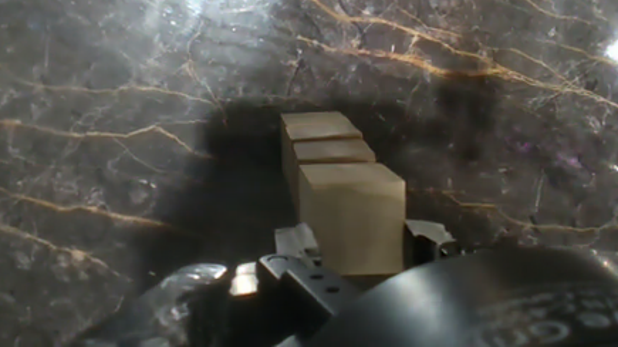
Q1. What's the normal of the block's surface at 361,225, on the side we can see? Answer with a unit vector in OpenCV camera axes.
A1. (0.05, 0.12, -0.99)

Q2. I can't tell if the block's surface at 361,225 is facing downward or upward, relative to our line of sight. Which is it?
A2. Downward.

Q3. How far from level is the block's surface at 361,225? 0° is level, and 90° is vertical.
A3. 9 degrees.

